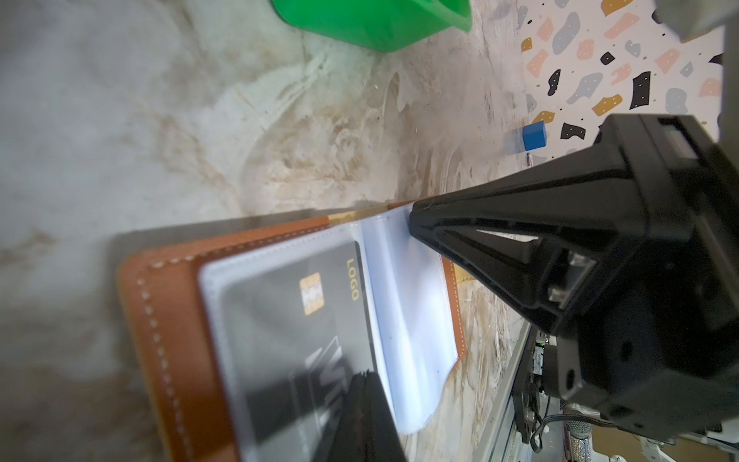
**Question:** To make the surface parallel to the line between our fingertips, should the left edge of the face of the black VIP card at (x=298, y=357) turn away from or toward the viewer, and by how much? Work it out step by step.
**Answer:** Normal (right, down, forward): [0.79, -0.10, -0.61]
Line between the fingertips: [1.00, 0.00, 0.01]
Result: Turn it 51 degrees away from the viewer

